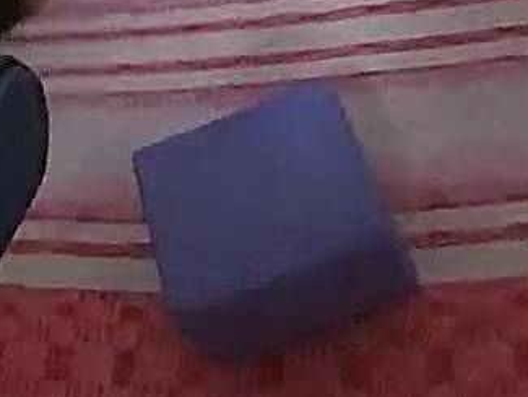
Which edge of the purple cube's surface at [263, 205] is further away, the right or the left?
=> Left
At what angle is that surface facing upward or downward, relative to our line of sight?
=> Up by 31 degrees
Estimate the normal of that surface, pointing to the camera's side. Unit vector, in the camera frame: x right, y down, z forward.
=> (-0.29, -0.50, -0.82)
